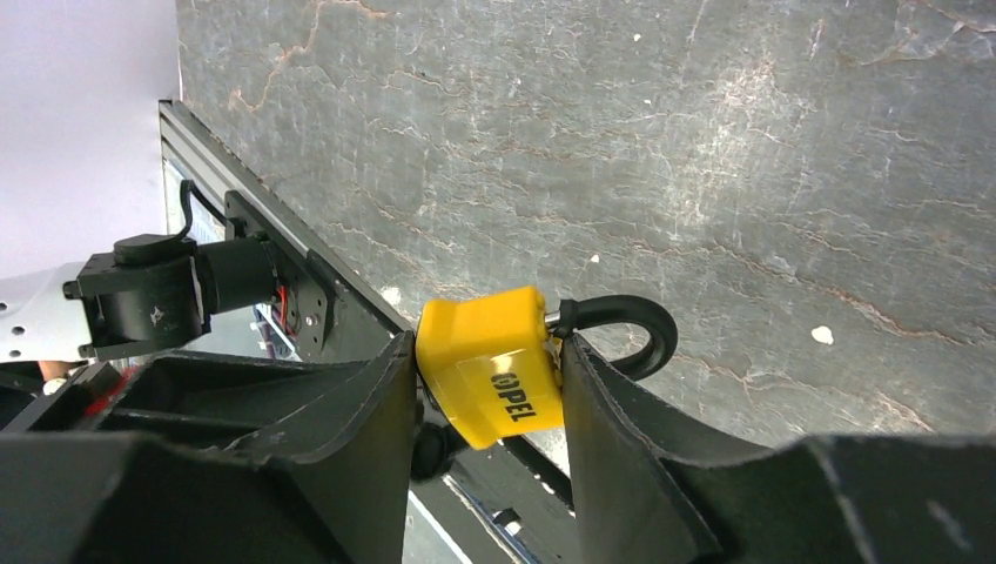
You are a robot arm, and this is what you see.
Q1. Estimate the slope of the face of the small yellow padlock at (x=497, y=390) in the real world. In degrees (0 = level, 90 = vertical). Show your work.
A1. Normal (right, down, forward): [-0.01, 0.57, -0.82]
Up: [-0.67, 0.22, -0.71]
Result: 44 degrees.

